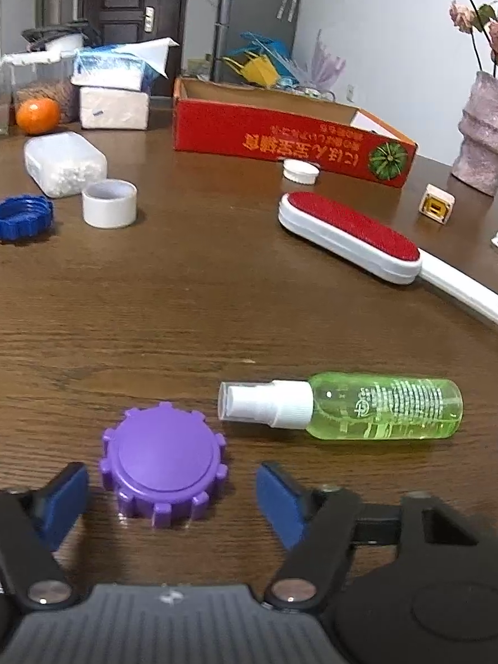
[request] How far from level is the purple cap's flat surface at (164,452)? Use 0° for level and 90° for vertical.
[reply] 4°.
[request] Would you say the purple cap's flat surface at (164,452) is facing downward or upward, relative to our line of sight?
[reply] Up.
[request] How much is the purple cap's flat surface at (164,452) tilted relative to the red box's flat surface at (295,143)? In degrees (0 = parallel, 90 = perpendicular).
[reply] 87°.
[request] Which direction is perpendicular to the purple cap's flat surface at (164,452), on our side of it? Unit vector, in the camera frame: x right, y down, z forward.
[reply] [0.13, -0.75, -0.66]
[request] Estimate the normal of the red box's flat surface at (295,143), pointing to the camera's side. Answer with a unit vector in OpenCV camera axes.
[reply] [0.10, 0.70, -0.71]
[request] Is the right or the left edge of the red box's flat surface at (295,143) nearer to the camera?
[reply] Left.
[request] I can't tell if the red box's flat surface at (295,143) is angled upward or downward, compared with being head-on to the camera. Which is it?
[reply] Down.
